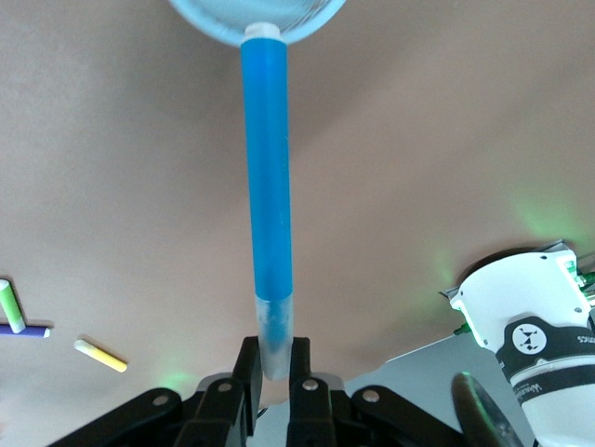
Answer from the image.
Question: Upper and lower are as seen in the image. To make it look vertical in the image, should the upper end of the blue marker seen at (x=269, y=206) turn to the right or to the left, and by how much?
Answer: turn it 3° right

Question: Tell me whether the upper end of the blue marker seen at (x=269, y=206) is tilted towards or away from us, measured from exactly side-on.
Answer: towards

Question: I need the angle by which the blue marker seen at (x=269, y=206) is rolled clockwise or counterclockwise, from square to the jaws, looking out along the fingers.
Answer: 1° CCW

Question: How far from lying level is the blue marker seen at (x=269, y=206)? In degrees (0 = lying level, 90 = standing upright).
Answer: 34°

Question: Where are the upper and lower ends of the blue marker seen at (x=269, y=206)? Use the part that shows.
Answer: (x=262, y=23) and (x=277, y=379)

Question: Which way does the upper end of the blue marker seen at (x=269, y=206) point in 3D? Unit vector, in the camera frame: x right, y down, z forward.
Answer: (-0.02, -0.97, -0.26)

